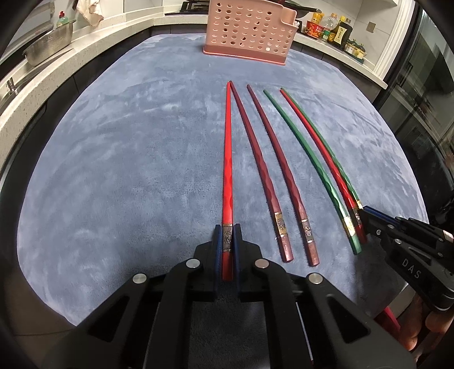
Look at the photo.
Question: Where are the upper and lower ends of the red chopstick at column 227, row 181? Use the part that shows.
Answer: column 228, row 82 and column 227, row 281

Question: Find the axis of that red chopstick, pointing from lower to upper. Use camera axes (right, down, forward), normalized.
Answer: (0.01, -0.87, 0.48)

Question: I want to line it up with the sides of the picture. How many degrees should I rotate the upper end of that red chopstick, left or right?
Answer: 0°

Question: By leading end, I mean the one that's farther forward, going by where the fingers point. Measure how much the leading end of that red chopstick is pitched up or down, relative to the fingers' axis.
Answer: 46° up

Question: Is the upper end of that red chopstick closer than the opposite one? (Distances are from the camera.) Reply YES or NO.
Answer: NO

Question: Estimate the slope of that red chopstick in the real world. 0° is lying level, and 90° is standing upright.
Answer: 0°

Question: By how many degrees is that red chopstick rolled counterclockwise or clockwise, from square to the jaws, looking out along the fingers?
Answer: 1° clockwise

